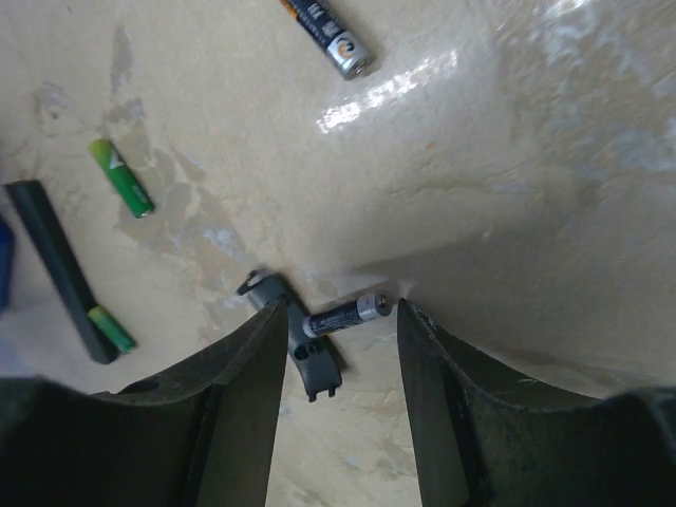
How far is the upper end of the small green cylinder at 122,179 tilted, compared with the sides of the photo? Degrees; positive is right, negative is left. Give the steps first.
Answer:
Ends: upper 95,140; lower 147,214
Result: -35
